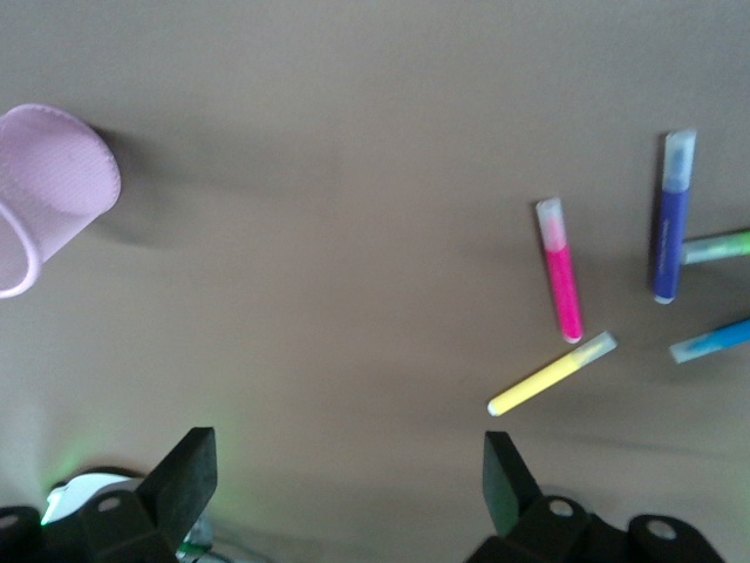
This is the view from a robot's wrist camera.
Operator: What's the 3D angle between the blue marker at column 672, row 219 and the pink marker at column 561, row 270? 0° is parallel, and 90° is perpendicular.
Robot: 5°.
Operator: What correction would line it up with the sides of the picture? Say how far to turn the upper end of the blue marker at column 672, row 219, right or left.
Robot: Turn it left by 6°.
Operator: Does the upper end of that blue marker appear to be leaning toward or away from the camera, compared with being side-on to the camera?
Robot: Toward the camera.
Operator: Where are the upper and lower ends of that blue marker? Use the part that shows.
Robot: column 682, row 130 and column 663, row 303
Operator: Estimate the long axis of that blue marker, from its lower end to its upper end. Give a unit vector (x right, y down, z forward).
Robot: x=-0.28, y=-0.79, z=-0.55
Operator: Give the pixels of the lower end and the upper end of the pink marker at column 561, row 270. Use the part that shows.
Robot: column 573, row 342 and column 547, row 199
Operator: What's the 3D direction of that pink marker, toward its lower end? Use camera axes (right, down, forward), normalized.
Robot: x=0.36, y=0.77, z=0.52
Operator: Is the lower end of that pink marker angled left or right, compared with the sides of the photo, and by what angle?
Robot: Right by 10°.
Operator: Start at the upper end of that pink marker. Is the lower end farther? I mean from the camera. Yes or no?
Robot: Yes.
